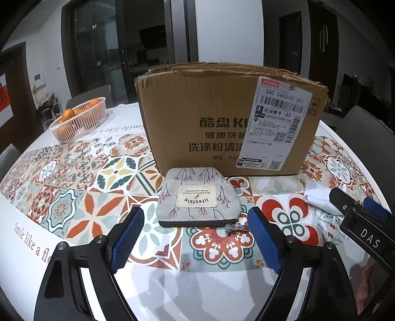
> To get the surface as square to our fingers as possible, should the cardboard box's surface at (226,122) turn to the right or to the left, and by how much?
Turn it 4° right
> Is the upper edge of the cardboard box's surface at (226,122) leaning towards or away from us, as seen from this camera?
Towards
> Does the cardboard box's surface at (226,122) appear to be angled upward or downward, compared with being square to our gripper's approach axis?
Down
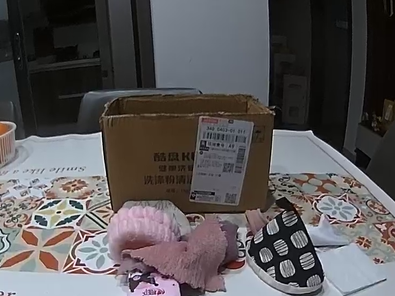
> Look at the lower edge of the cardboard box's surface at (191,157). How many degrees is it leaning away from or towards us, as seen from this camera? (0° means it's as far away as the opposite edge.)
22° away
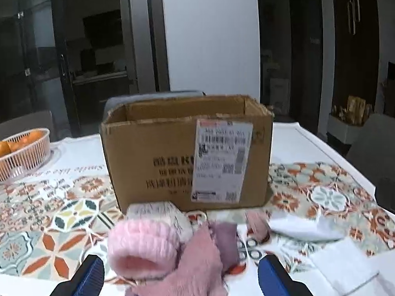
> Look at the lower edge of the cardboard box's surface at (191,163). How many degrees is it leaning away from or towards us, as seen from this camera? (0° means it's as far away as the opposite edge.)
27° away
